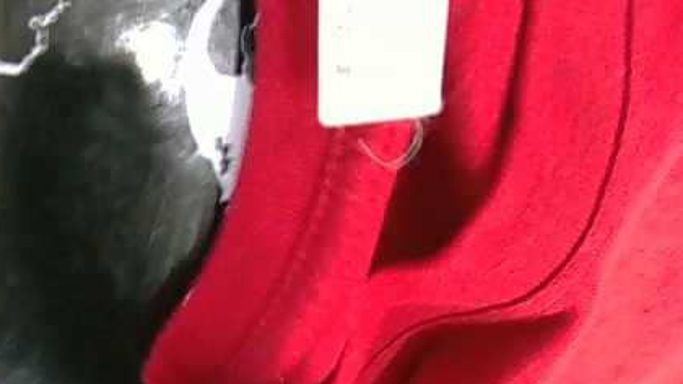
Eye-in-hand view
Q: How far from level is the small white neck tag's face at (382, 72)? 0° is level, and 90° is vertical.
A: 8°.
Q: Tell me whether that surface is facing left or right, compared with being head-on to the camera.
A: Right.
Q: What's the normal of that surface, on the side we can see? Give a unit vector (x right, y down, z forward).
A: x=0.34, y=0.25, z=-0.91
